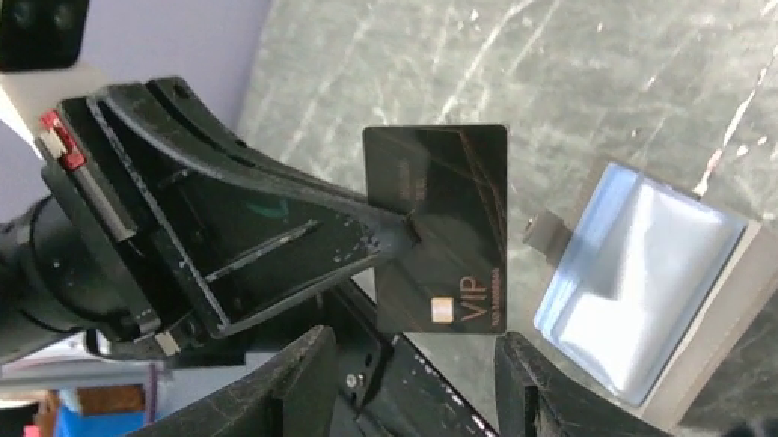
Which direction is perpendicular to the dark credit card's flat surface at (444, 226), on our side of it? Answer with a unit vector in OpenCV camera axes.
[-0.25, 0.29, -0.92]
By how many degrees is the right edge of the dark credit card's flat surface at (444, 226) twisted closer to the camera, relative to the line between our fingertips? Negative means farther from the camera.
10
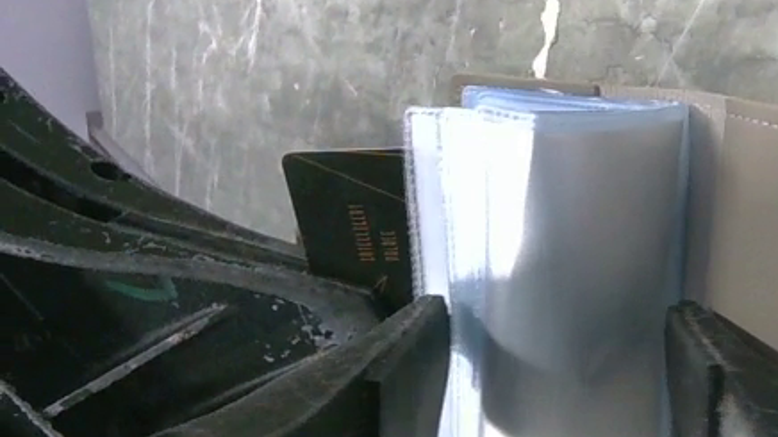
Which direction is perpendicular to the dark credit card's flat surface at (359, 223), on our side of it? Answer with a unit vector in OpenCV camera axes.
[-0.19, 0.42, -0.89]
